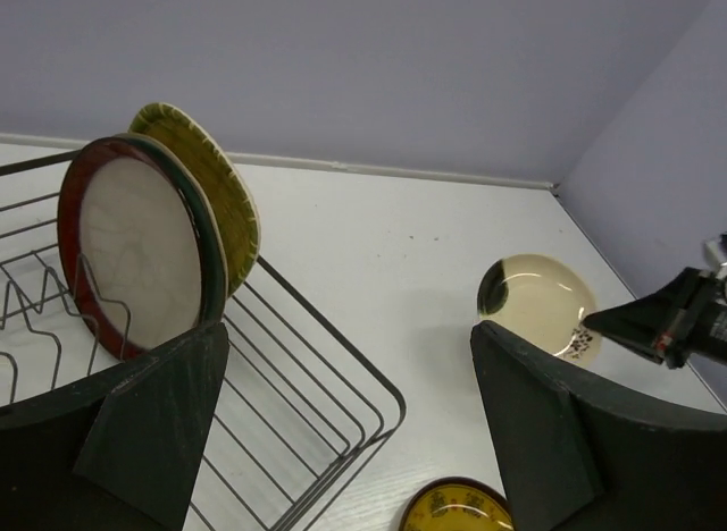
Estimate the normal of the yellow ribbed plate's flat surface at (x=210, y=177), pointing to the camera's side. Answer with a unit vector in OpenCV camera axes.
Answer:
x=-0.50, y=0.30, z=-0.81
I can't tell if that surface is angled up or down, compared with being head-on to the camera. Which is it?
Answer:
Down.
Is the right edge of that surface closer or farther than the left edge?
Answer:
Closer.
